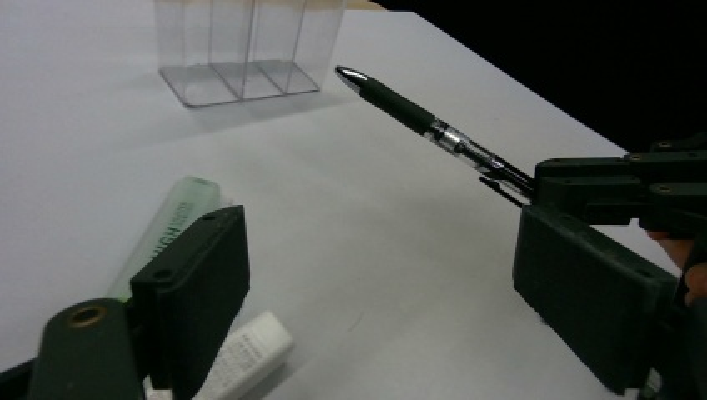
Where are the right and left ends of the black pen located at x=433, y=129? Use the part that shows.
x=534, y=195 and x=336, y=67
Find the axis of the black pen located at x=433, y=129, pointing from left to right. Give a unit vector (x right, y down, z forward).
[0.85, 0.52, 0.07]
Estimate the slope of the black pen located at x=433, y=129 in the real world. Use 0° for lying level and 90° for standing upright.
8 degrees
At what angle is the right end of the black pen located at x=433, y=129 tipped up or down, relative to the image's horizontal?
down by 33 degrees
